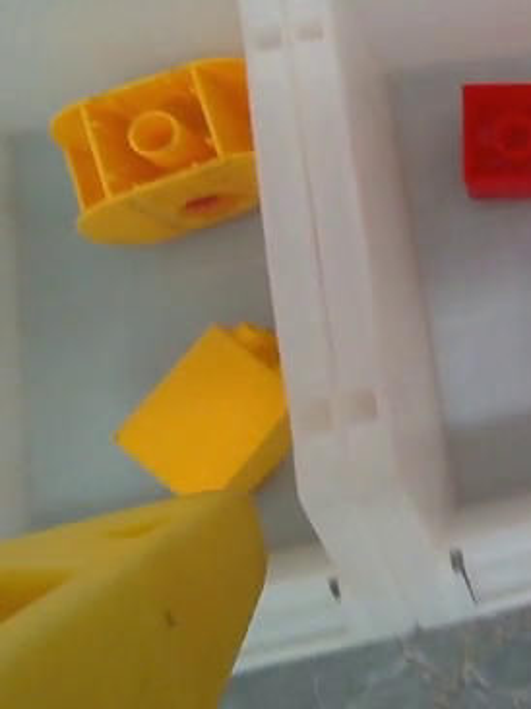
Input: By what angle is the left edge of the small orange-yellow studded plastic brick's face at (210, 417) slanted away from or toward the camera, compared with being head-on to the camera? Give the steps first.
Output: Normal (right, down, forward): (-0.35, -0.09, -0.93)
Result: 24° away
